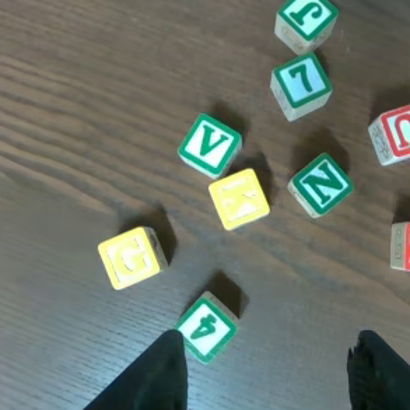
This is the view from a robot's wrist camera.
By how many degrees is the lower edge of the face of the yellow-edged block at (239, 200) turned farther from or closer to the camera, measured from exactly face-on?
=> Closer by 4 degrees
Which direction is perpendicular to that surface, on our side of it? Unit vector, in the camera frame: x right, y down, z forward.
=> (-0.10, -0.05, -0.99)
